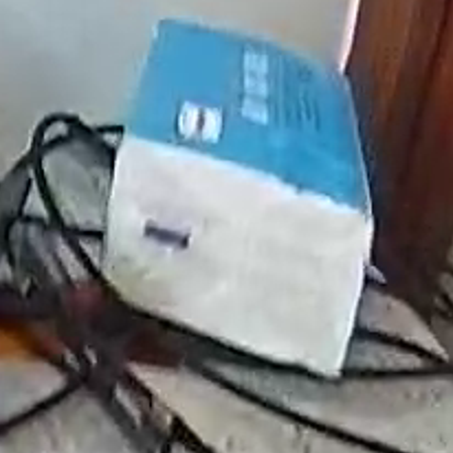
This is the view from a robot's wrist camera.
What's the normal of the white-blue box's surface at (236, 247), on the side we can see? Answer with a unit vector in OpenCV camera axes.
[-0.05, 0.33, -0.94]

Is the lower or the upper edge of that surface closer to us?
The upper edge

